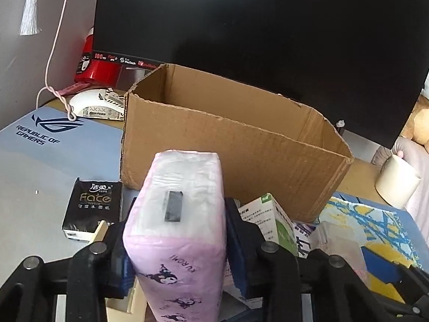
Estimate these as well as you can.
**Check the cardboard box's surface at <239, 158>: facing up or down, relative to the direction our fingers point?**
down

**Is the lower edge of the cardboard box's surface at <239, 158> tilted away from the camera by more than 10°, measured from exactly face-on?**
yes

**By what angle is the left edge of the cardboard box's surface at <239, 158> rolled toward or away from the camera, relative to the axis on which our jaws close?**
away by 12°

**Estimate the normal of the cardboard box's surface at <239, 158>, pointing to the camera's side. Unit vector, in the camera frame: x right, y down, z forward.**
[-0.08, 0.57, -0.82]

